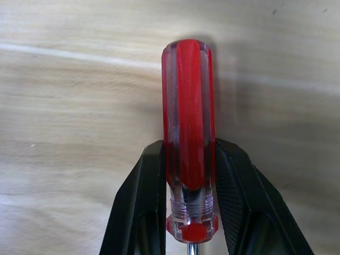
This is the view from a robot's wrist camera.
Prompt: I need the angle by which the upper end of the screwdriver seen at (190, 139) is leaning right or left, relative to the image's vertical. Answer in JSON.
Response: {"direction": "left", "degrees": 1}

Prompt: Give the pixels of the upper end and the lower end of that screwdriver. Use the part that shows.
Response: (187, 39) and (192, 243)

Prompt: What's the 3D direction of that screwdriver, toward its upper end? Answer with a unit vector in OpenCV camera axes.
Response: x=-0.03, y=-1.00, z=-0.03

